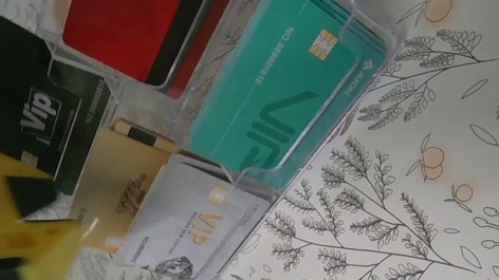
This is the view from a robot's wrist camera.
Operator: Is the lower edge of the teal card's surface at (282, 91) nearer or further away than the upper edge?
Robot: further away
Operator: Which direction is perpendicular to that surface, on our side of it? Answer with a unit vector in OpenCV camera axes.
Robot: (0.06, 0.54, -0.84)
